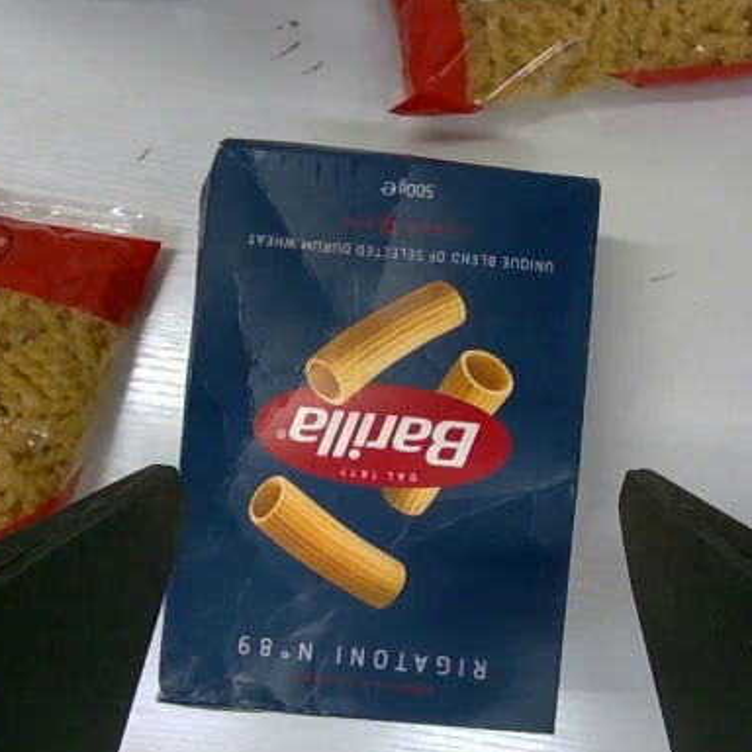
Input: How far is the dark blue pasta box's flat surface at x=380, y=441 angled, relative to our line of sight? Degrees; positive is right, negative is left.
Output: -3
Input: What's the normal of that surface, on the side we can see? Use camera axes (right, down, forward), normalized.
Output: [-0.05, -0.04, -1.00]
